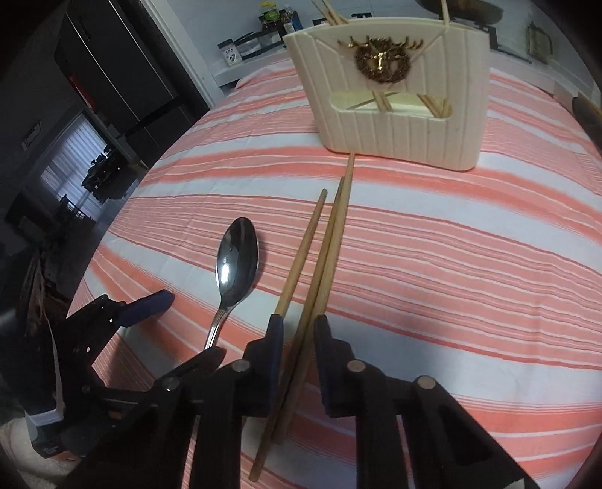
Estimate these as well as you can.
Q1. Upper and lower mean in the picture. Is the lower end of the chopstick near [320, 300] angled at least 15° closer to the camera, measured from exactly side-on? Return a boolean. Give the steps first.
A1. Ends: lower [277, 443]; upper [354, 153]
Axis, upper to lower (right, down, forward): (-0.27, 0.84, -0.47)
Result: True

